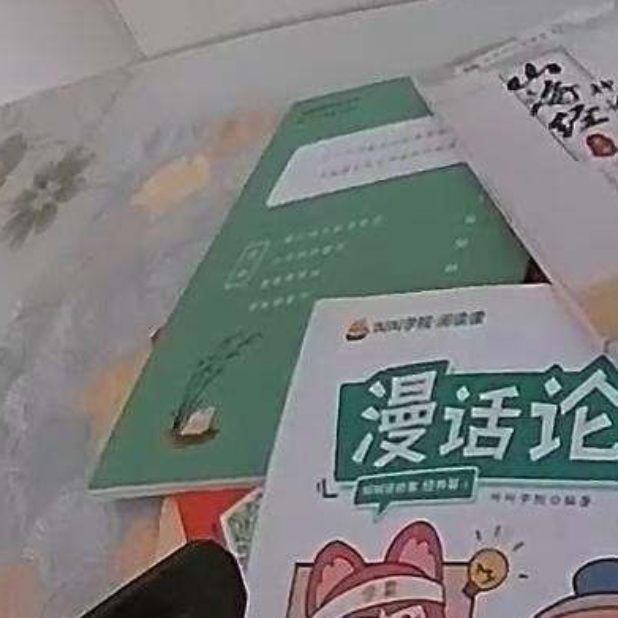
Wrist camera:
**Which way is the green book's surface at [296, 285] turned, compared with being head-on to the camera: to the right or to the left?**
To the left.

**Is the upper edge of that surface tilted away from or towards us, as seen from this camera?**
Away from us.

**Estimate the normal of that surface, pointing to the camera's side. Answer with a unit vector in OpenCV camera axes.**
x=-0.49, y=-0.68, z=-0.54

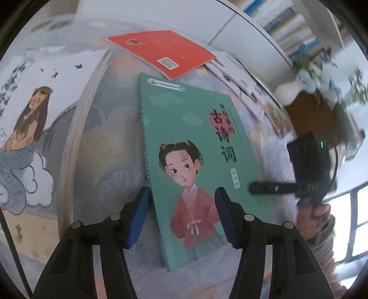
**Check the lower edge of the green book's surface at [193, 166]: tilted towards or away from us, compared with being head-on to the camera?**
Towards us.

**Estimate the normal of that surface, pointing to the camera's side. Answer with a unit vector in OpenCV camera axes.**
x=0.48, y=-0.37, z=-0.80

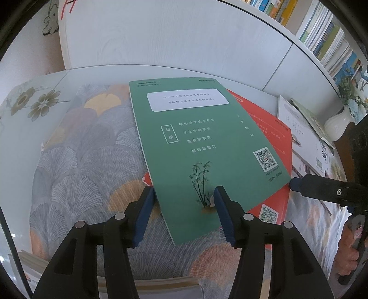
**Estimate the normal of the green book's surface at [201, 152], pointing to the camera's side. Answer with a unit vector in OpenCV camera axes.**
x=0.15, y=-0.52, z=-0.84

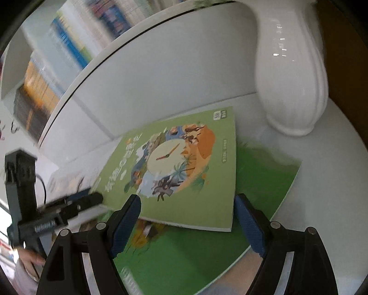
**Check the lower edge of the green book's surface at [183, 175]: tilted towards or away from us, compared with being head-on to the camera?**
Towards us.

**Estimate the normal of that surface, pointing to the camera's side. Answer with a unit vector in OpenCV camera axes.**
x=-0.41, y=-0.64, z=-0.65

